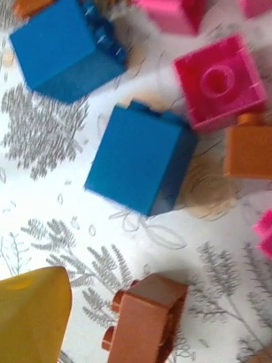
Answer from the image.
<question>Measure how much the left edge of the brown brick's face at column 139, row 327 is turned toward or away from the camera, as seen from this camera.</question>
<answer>23 deg away.</answer>
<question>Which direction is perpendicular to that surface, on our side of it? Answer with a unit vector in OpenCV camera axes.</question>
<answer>x=-0.38, y=0.04, z=-0.92</answer>
